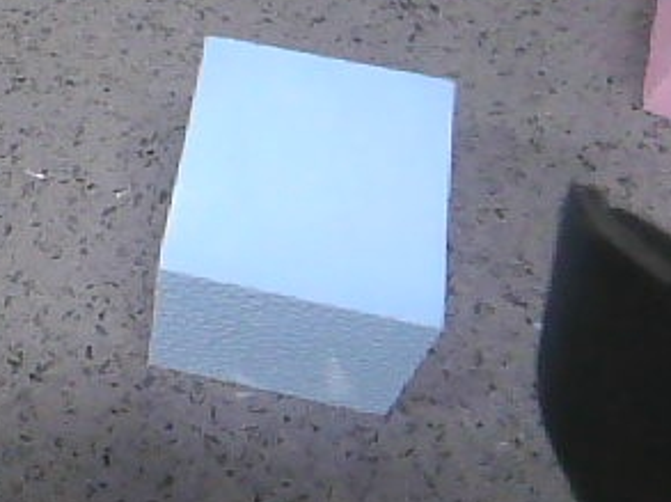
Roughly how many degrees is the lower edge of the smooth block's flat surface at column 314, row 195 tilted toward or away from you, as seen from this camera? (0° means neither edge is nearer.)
28° toward
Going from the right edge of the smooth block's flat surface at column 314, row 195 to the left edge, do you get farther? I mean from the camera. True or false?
false
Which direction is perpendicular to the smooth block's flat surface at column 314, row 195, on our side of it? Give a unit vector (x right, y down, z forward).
[0.17, -0.42, -0.89]
